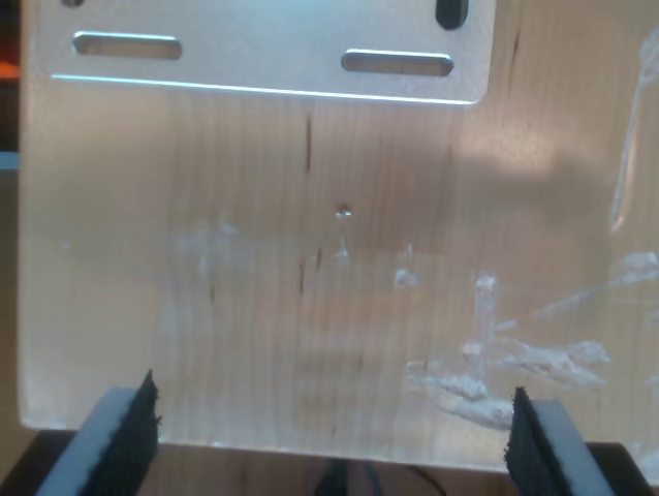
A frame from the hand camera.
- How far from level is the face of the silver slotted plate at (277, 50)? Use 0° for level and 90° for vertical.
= 2 degrees.
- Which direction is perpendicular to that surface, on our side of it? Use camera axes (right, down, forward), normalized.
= (-0.05, 0.17, -0.98)
